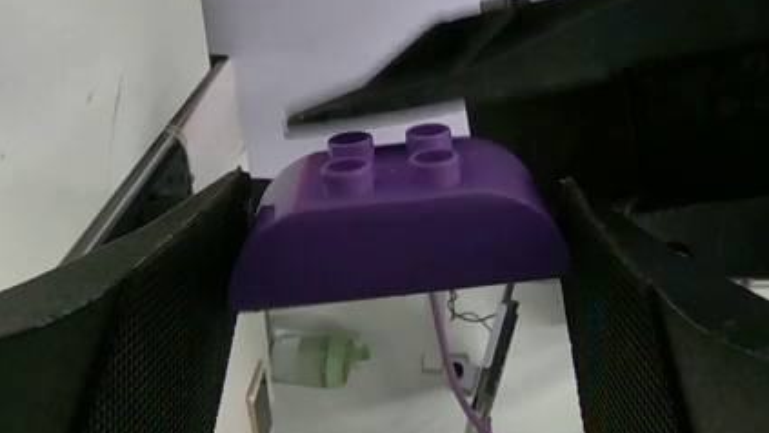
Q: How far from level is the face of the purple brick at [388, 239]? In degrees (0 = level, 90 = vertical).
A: 85 deg.
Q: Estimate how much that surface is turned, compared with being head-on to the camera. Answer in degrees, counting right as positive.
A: 0
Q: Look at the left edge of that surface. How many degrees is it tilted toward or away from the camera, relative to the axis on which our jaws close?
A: 4 deg toward the camera.
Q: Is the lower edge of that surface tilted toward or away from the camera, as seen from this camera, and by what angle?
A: 24 deg away from the camera.
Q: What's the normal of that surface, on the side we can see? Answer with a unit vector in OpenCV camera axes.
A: [0.00, 0.38, -0.92]
